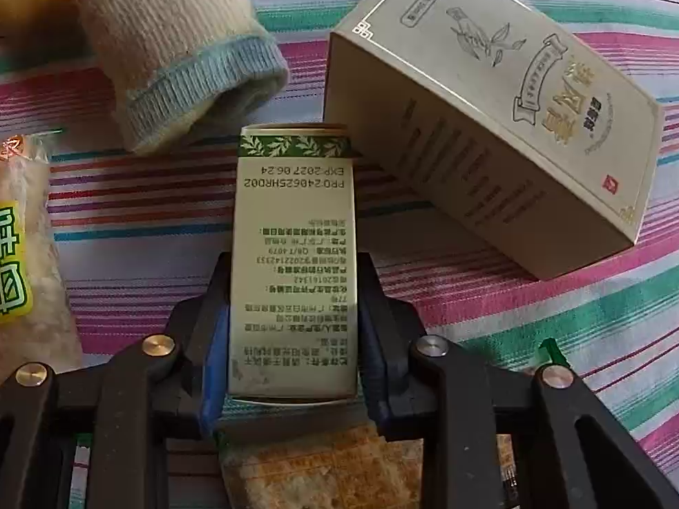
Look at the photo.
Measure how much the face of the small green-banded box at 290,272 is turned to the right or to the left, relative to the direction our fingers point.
3 deg left

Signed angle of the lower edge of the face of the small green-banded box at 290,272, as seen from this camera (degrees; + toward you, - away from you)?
8

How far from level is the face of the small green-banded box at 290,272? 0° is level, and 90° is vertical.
1 deg

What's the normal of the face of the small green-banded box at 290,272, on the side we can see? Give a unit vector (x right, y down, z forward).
[0.07, -0.18, -0.98]

